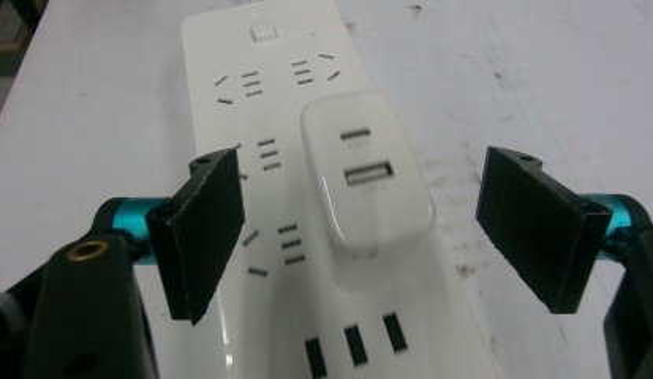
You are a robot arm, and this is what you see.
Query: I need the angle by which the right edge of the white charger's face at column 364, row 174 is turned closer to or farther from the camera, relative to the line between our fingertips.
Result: closer by 3°
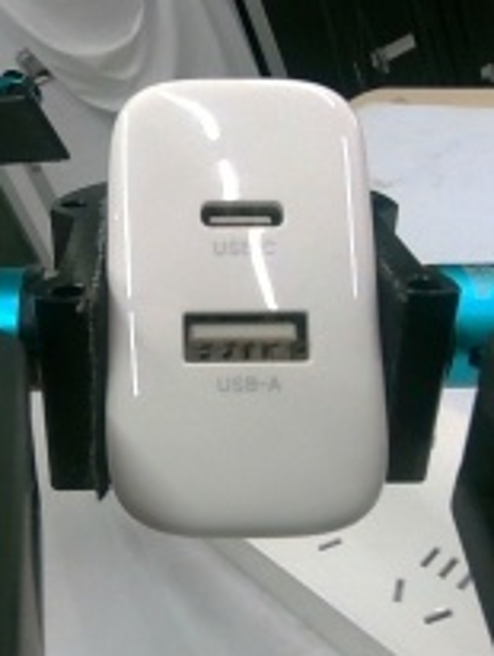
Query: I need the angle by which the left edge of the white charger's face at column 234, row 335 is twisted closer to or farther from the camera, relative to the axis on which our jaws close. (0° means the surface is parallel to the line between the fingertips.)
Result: farther by 5°
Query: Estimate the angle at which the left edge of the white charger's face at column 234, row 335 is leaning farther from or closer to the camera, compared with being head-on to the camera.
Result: closer by 2°
